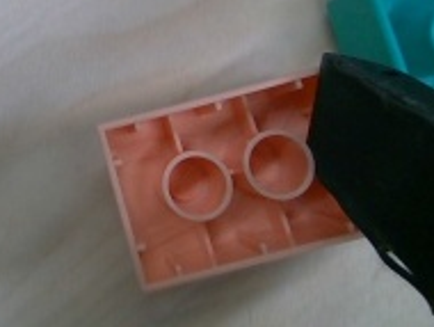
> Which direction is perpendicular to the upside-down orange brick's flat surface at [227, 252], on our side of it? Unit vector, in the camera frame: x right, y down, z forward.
(0.14, 0.03, -0.99)
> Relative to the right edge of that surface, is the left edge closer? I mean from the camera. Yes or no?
yes
